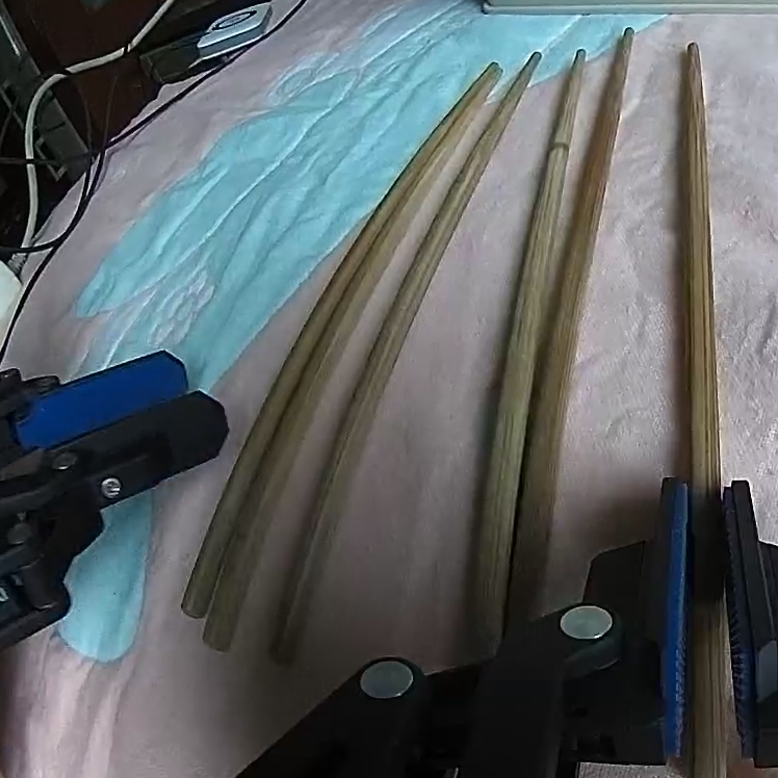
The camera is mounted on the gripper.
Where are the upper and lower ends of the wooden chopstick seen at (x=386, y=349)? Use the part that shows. (x=539, y=54) and (x=282, y=662)
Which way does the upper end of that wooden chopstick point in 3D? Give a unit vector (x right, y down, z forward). [0.36, -0.86, 0.37]
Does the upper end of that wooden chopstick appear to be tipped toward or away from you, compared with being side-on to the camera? Away
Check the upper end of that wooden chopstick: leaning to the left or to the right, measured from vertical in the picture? Right
